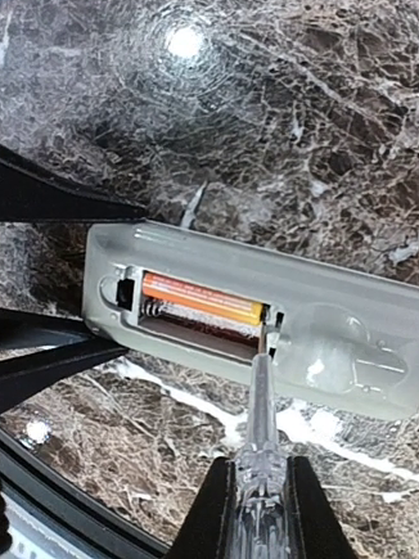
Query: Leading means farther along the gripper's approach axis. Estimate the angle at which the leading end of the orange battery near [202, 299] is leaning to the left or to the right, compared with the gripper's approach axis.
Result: 73° to the left
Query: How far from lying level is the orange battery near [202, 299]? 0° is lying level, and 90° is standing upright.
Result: 2°
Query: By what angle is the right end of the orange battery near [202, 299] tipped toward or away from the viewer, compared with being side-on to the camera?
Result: 19° toward the viewer
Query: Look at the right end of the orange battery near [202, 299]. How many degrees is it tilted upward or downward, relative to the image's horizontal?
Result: 16° downward
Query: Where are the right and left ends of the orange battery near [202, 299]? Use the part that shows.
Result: [262, 315] and [142, 282]
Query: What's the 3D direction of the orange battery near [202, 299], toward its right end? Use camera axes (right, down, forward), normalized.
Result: [0.92, 0.24, -0.31]
